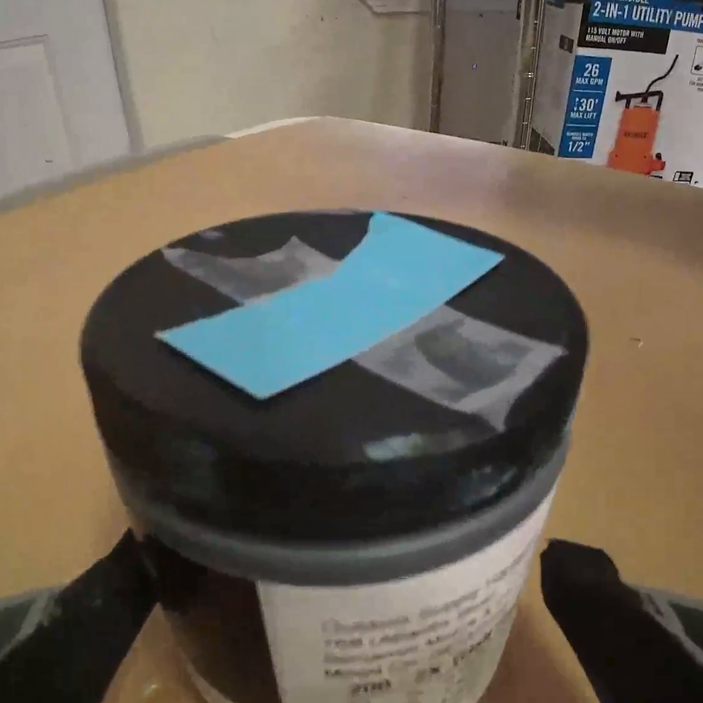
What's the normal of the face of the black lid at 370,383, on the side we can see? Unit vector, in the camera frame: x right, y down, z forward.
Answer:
x=0.00, y=-0.82, z=-0.57
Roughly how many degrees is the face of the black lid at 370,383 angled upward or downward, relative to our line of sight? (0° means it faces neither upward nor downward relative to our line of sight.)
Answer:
52 degrees upward
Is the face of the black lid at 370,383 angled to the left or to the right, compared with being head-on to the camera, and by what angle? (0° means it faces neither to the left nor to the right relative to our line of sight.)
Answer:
2 degrees to the right
